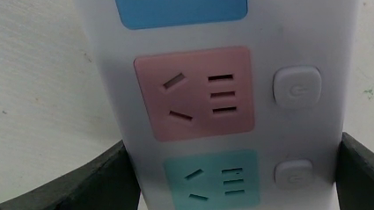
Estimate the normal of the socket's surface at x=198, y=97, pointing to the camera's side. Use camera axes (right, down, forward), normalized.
(-0.06, 0.59, -0.80)

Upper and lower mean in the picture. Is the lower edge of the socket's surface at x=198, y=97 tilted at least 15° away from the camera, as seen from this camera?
Yes.

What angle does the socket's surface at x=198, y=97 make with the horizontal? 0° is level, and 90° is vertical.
2°.

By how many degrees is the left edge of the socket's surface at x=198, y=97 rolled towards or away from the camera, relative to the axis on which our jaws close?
Towards the camera by 6°.

